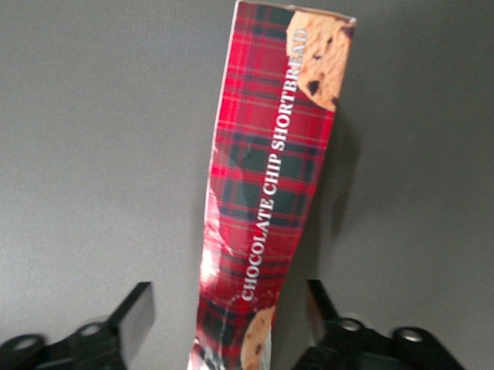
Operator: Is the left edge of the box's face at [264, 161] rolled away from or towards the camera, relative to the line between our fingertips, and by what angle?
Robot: 1 degree away from the camera.
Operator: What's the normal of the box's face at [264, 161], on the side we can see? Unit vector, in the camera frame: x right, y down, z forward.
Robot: x=-0.02, y=0.09, z=-1.00
